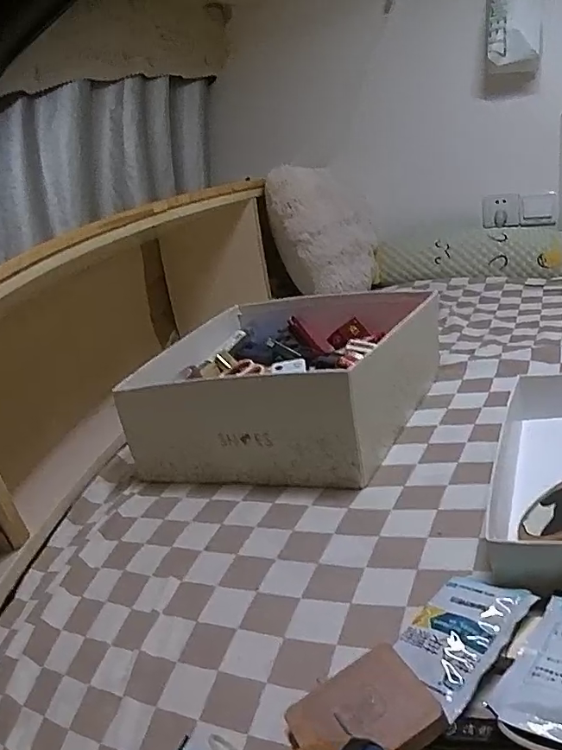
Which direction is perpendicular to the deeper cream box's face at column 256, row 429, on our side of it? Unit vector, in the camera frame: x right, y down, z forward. [-0.49, 0.39, -0.78]
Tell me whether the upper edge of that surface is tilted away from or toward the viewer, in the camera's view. Toward the viewer
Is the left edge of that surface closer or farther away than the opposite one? Farther away
